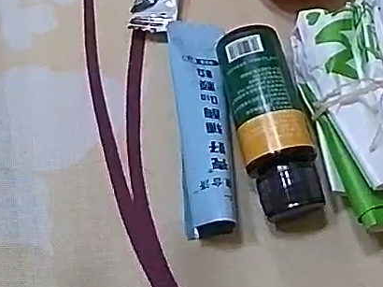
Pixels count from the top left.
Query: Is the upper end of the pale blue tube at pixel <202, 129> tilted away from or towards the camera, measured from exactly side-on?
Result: Away.
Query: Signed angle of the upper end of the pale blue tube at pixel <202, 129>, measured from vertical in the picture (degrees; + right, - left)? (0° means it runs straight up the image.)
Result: -6
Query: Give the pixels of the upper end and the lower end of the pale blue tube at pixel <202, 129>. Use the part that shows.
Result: <191, 19> and <213, 237>
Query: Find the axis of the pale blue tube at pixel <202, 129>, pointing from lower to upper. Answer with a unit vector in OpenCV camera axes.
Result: (-0.07, -0.87, 0.48)
